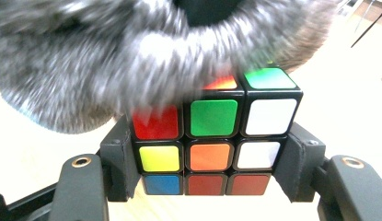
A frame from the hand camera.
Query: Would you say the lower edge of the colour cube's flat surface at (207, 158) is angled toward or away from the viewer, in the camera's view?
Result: away
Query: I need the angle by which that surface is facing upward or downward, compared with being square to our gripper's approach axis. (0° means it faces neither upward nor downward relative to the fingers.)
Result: 14 degrees down
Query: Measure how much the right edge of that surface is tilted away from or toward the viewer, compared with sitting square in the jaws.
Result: 1 degree away
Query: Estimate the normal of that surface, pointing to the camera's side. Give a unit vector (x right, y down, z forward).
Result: x=0.04, y=0.52, z=-0.85
